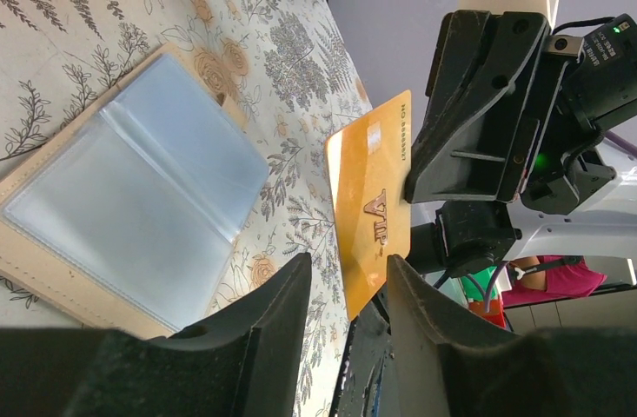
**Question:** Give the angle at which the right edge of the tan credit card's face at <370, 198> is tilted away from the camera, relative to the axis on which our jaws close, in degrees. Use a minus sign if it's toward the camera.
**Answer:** 53

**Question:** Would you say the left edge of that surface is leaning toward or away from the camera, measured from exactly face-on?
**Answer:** Toward the camera

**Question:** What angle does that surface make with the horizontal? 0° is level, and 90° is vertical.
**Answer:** 33 deg

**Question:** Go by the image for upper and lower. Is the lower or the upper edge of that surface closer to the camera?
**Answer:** The upper edge

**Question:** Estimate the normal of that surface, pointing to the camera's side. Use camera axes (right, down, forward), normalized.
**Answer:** [0.74, 0.25, -0.62]

